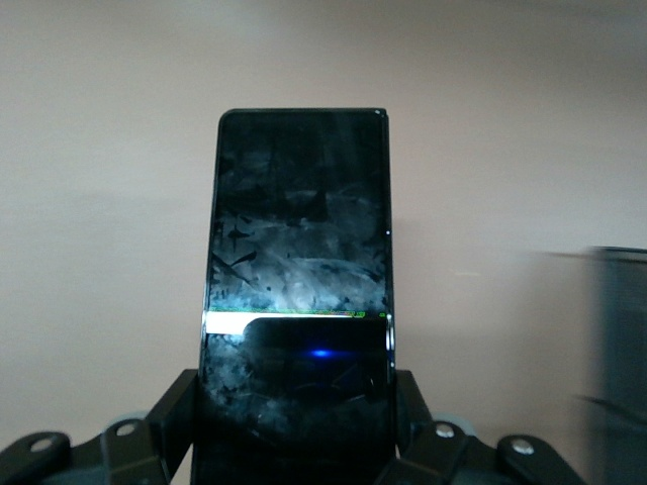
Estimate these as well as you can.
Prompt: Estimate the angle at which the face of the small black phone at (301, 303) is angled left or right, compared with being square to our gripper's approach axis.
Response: 4 deg left

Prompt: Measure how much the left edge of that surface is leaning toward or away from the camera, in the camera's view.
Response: 7 deg away

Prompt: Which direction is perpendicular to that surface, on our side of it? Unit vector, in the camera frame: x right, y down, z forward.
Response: x=-0.07, y=-0.25, z=-0.97

